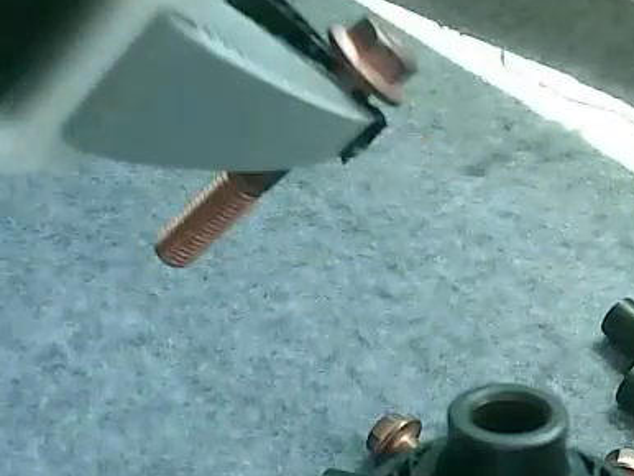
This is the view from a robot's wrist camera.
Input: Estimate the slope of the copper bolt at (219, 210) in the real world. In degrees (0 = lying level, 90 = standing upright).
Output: 38°
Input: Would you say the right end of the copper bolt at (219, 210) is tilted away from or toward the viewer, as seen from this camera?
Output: toward the viewer
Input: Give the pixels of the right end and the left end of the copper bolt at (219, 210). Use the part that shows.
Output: (274, 162) and (161, 260)
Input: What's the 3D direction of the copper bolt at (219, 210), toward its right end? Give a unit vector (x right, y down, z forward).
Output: (0.70, -0.60, -0.38)
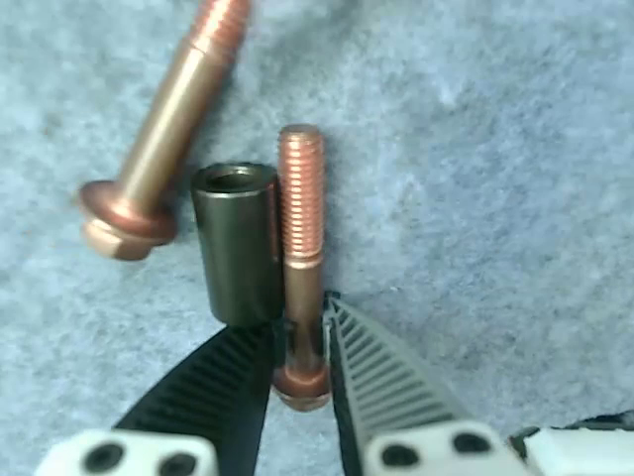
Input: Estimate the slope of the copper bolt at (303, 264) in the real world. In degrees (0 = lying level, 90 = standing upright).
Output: 1°
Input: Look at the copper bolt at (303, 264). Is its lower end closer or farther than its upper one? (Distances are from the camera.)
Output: farther
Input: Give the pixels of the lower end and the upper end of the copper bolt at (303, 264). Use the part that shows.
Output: (303, 410) and (302, 125)
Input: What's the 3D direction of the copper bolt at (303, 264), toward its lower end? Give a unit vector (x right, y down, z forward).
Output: (-0.01, 0.84, 0.54)
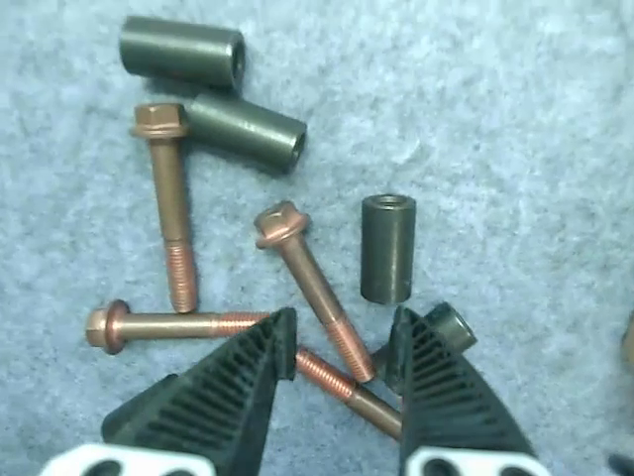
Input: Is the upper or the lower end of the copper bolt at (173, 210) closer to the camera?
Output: the upper end
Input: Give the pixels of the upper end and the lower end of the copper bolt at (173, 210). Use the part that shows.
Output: (158, 103) and (186, 312)
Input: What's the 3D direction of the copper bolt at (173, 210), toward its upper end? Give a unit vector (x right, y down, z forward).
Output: (0.00, -0.92, -0.40)
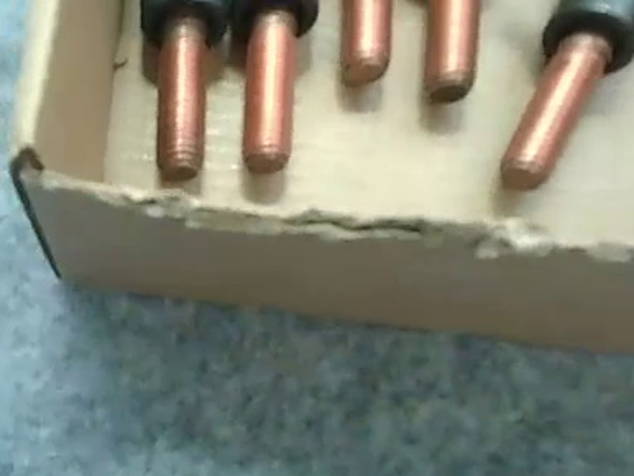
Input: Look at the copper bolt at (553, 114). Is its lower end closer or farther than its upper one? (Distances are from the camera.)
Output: closer
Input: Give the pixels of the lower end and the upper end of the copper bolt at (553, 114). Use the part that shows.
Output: (515, 190) and (591, 33)
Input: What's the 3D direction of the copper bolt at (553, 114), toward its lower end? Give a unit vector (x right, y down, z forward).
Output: (-0.41, 0.85, -0.33)
